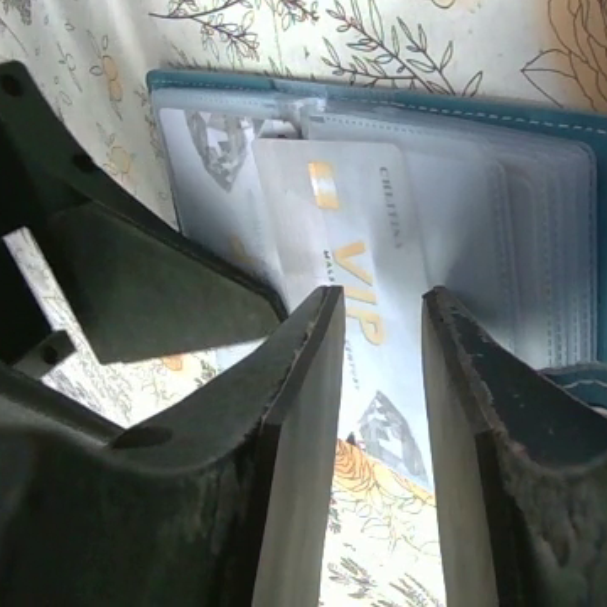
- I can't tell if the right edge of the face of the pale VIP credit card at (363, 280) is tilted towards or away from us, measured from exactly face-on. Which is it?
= towards
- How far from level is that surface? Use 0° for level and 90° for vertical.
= 2°
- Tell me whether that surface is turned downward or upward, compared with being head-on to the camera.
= down
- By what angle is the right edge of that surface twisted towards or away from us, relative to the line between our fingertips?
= towards by 42°
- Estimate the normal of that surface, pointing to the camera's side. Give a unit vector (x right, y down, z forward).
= [-0.74, 0.41, -0.54]
